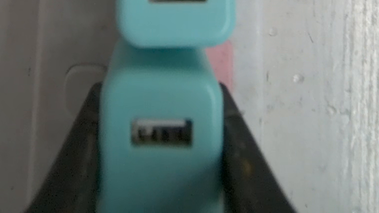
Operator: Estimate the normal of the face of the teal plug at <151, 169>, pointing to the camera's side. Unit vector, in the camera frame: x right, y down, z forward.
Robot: [0.09, 0.42, -0.90]
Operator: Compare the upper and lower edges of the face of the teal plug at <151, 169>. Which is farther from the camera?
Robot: lower
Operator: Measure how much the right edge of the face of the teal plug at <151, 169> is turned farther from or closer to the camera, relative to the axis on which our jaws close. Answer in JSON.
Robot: {"direction": "none", "degrees": 0}
